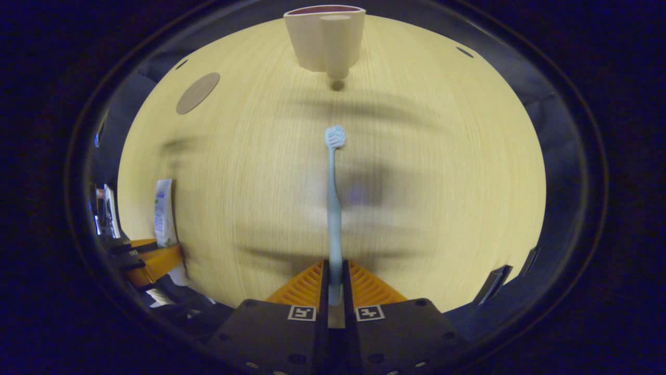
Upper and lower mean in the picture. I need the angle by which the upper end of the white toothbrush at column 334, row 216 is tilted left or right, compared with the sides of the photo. Left by 2 deg
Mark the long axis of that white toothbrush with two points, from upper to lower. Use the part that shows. column 331, row 125 and column 336, row 305
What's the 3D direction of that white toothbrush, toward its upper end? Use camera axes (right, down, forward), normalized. (-0.02, -0.99, 0.10)
